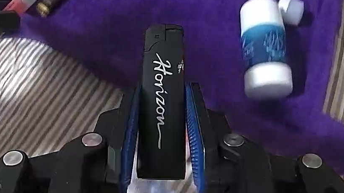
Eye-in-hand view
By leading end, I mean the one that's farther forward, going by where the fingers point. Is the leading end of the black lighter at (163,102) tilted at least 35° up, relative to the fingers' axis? Yes.
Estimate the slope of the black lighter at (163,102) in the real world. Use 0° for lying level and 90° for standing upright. 6°.
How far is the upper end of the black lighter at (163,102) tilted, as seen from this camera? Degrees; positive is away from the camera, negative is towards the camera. 14
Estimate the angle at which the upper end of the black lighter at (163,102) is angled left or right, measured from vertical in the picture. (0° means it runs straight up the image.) Right by 1°.
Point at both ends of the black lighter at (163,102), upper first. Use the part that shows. (164,24) and (161,180)
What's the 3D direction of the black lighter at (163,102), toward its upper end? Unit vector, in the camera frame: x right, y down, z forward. [0.01, -0.97, 0.25]
